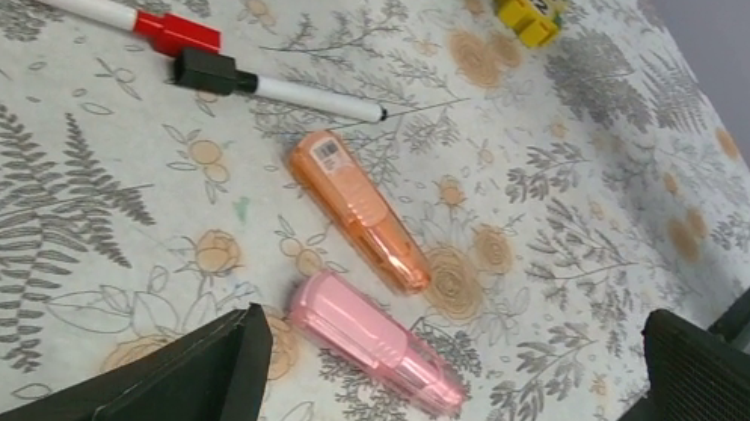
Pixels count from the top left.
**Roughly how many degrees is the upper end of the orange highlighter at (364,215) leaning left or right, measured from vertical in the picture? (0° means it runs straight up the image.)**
39° left

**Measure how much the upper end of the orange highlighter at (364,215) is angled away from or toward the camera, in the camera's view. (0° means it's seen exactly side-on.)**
3° toward

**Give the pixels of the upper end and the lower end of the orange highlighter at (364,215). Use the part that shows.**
(302,139) and (423,289)

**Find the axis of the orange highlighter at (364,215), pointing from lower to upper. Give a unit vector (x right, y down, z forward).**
(-0.62, -0.78, -0.06)

